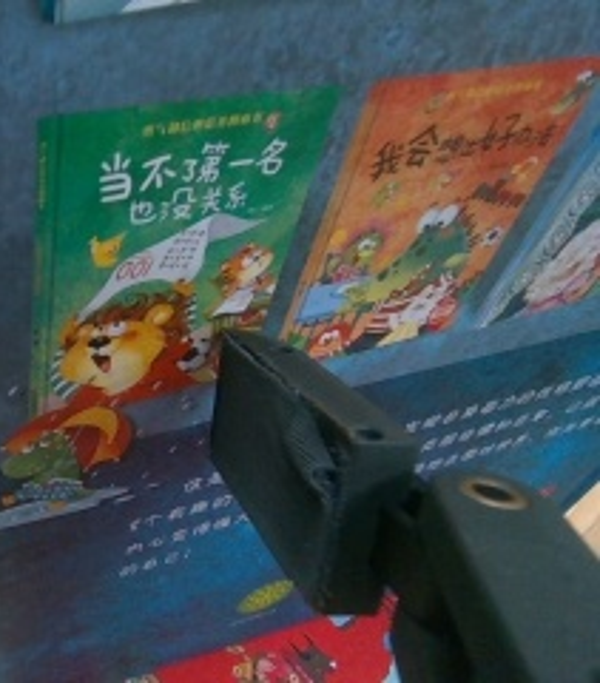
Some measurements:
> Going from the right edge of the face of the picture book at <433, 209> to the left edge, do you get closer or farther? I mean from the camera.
Closer
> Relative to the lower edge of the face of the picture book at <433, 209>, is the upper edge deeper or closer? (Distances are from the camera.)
Closer
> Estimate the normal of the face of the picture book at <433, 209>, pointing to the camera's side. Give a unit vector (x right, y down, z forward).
x=0.58, y=0.58, z=-0.57
